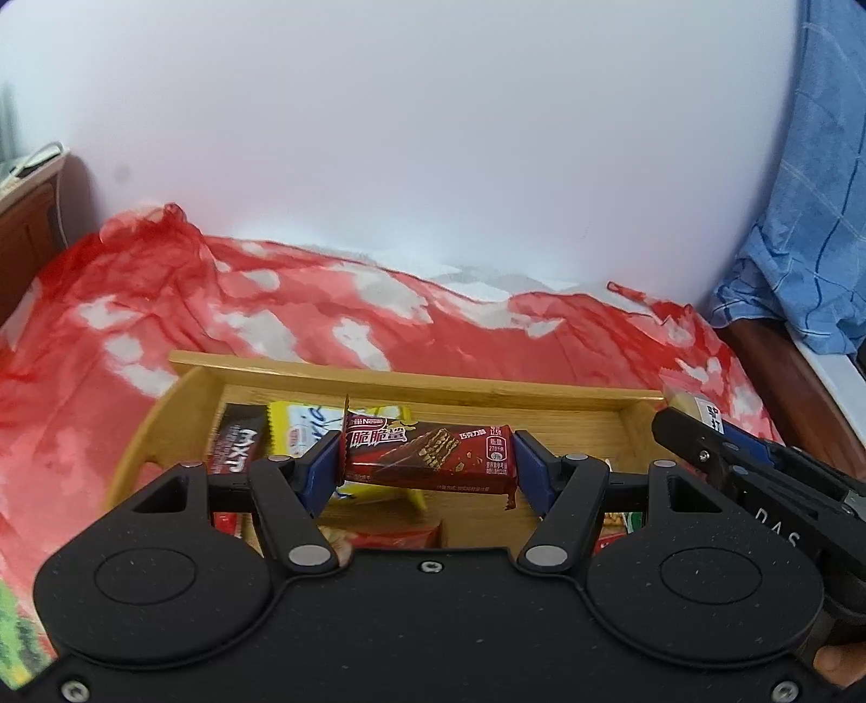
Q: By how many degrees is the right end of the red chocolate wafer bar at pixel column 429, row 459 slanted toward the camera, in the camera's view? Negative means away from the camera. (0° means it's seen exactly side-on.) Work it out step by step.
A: Ends: right column 520, row 464; left column 339, row 449
Axis, left to right (right, down, forward): x=1.00, y=0.09, z=0.01
Result: -2
